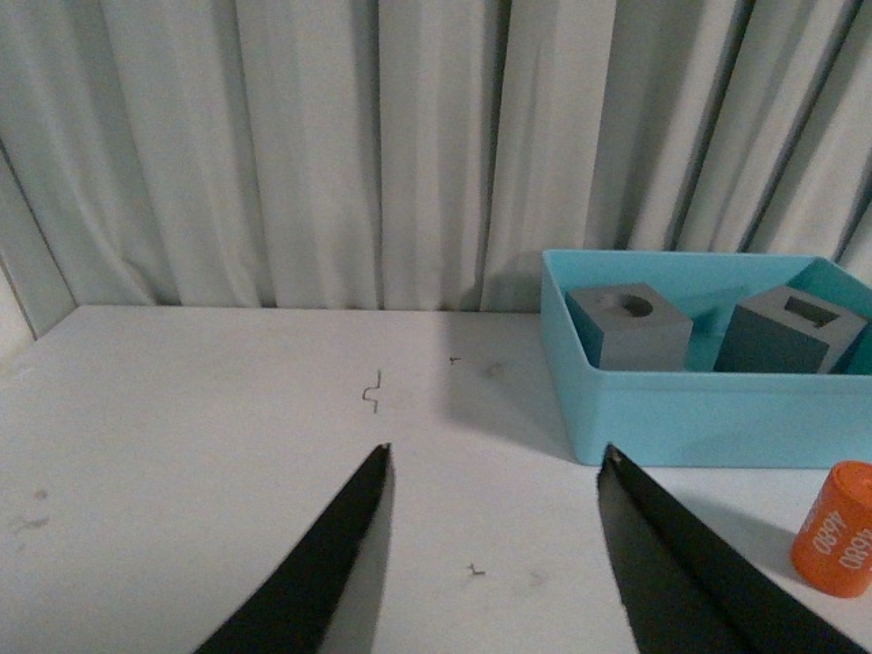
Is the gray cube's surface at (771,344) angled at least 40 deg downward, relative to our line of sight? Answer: nope
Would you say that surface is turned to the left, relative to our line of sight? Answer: yep
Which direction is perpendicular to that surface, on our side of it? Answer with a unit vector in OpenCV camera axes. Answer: [-0.82, 0.26, -0.50]
